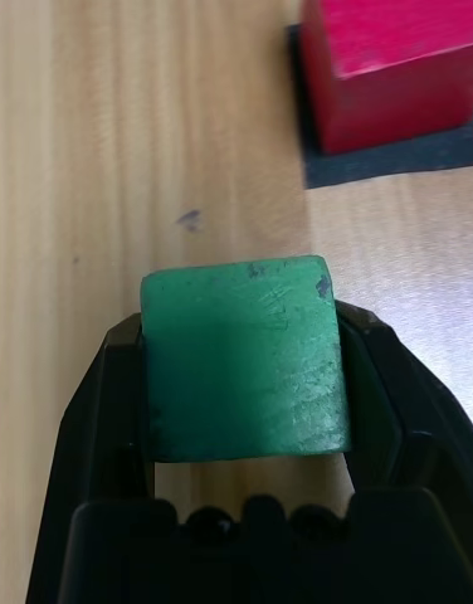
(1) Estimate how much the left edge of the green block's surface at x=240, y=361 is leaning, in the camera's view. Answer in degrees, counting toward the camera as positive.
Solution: 1
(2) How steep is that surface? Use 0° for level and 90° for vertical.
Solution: 6 degrees
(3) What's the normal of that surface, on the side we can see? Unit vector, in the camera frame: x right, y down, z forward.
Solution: [0.01, -0.20, -0.98]
